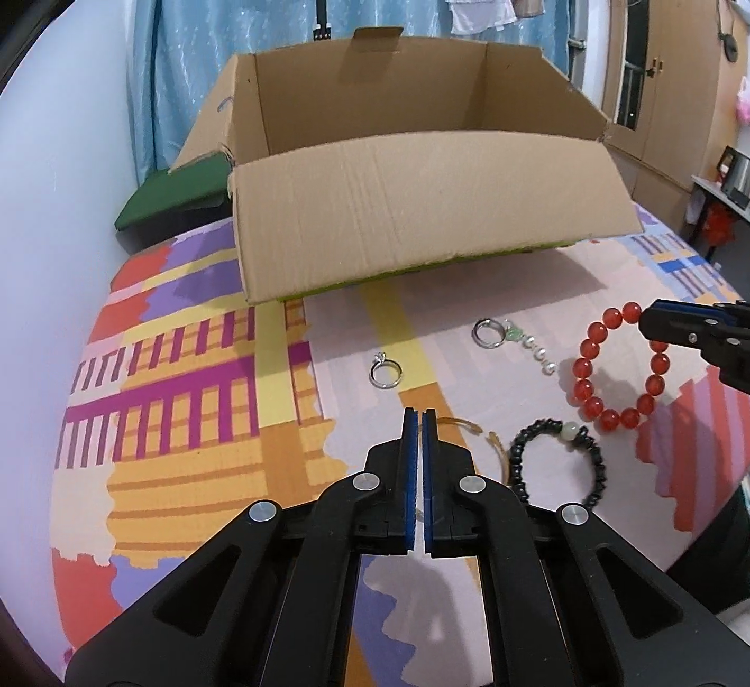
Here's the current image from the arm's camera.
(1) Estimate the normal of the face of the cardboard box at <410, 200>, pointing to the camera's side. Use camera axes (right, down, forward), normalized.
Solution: [0.08, -0.07, -0.99]
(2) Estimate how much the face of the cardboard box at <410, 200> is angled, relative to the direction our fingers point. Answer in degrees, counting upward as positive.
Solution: 19
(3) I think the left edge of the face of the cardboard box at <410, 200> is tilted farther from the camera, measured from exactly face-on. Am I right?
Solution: No
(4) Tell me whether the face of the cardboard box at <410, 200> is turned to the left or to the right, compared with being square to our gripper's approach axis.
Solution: To the right
